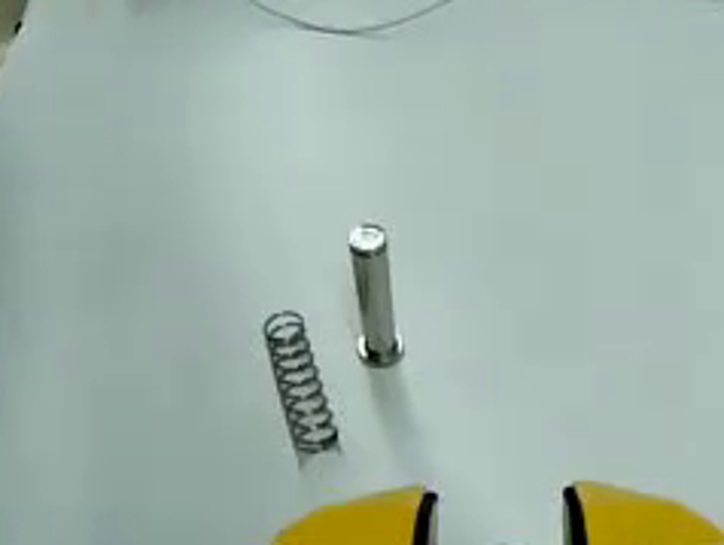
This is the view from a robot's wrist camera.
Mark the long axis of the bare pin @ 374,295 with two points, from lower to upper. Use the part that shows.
382,367 and 366,223

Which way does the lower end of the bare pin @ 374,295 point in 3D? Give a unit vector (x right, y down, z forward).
(0.08, 0.67, 0.74)

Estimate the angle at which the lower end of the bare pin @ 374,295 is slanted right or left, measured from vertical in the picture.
6 deg right

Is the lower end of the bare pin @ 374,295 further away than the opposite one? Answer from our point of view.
Yes

